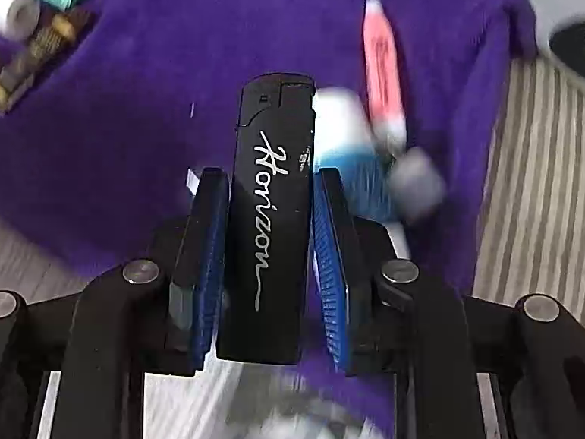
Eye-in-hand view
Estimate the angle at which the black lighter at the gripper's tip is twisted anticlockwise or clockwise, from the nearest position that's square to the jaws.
6° clockwise

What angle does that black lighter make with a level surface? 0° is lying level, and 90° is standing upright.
7°

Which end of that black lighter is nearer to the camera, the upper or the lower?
the lower end

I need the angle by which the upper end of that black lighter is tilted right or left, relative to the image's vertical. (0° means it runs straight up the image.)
4° right

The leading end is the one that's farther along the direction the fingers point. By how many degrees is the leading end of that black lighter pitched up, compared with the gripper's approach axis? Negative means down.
47

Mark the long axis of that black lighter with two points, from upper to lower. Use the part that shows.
[279, 73] and [257, 363]

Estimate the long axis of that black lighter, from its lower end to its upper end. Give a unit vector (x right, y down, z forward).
x=0.06, y=-0.99, z=0.15

